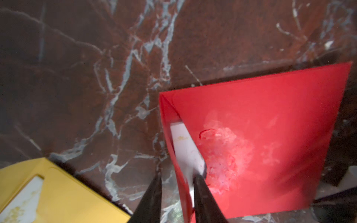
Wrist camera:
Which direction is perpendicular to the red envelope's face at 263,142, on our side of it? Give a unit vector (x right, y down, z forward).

(0.05, 0.30, -0.95)

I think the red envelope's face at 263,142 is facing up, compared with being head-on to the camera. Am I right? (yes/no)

No

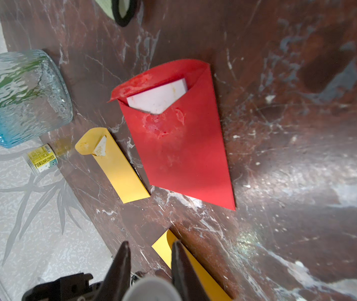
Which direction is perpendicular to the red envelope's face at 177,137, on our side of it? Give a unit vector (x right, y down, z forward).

(-0.56, 0.49, -0.67)

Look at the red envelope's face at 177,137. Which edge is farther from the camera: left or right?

Left

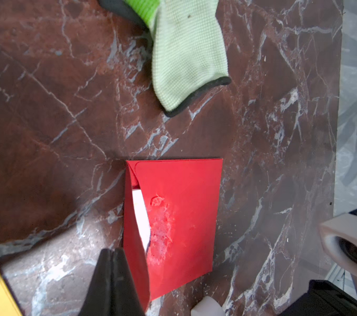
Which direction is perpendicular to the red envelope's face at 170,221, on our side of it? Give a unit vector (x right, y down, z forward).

(0.75, 0.10, -0.66)

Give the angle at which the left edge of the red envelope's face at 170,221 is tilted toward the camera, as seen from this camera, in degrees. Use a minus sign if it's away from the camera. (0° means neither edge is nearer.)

48

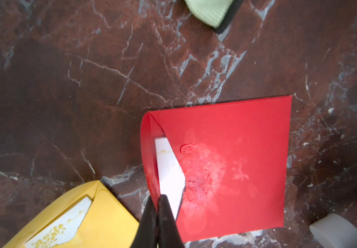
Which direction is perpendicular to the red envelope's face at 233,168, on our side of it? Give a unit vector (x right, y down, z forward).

(0.20, 0.18, -0.96)

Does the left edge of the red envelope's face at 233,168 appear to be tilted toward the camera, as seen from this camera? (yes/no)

Yes

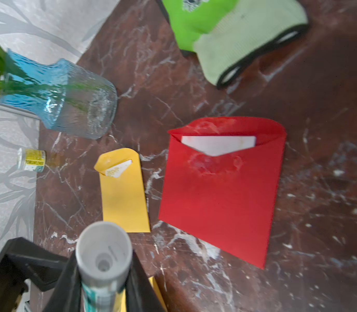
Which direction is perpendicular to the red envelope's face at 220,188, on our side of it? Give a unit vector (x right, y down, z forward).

(-0.51, -0.10, -0.86)

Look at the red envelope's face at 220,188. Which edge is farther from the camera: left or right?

Left

